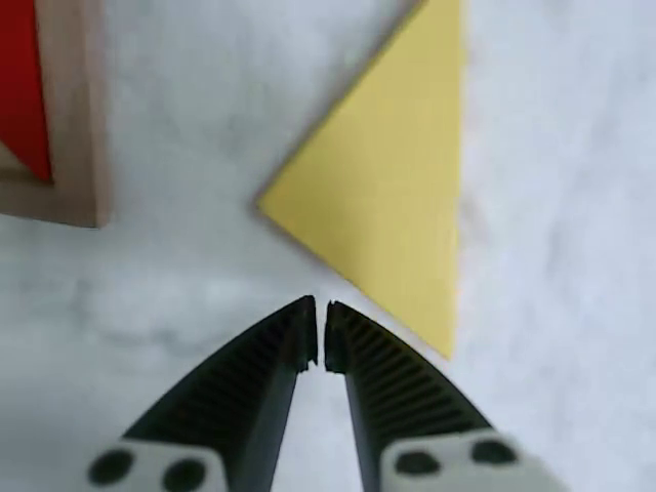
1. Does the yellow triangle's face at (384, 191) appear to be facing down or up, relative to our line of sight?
Down.
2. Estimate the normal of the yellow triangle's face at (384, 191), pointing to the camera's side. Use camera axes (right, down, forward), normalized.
x=-0.02, y=0.41, z=-0.91
